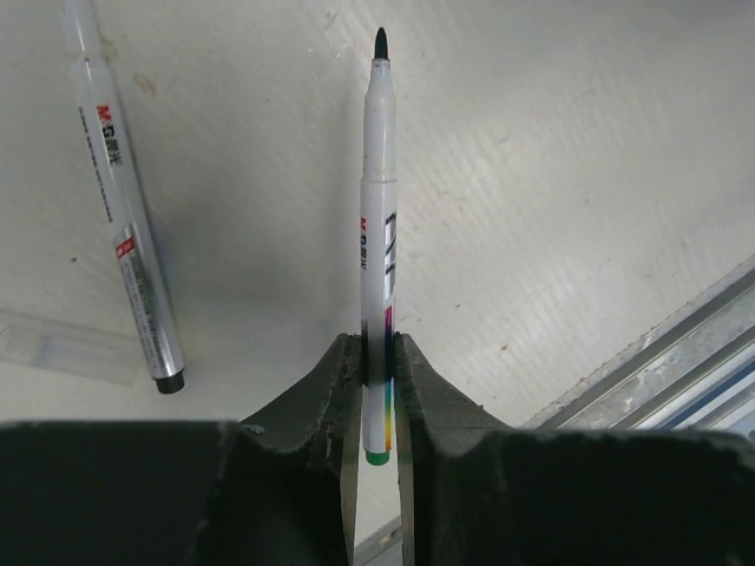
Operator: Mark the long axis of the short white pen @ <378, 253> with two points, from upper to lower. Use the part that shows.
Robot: <380, 28> and <376, 465>
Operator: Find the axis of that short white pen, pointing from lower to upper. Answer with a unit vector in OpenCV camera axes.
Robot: x=0.01, y=-0.94, z=-0.33
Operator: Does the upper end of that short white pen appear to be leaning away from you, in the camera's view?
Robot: No.
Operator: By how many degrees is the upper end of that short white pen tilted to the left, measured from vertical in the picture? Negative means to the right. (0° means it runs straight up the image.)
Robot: -1
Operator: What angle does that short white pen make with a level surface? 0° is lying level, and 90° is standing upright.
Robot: 3°.
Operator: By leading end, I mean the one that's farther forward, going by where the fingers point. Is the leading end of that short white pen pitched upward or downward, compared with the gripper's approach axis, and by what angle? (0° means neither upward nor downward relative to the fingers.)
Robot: 60° up.
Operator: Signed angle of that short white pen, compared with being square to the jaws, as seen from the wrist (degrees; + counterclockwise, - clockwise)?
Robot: -1
